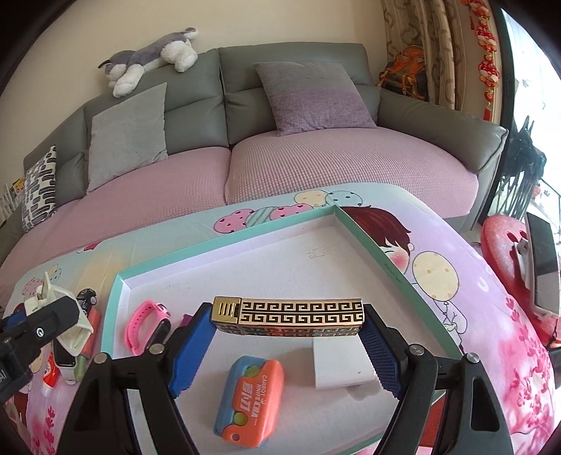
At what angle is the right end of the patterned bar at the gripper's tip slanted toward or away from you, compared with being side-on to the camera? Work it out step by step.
Ends: right 364,318; left 211,313
Axis, left to right (right, down, forward): [1.00, 0.01, -0.08]
Result: 3° toward me
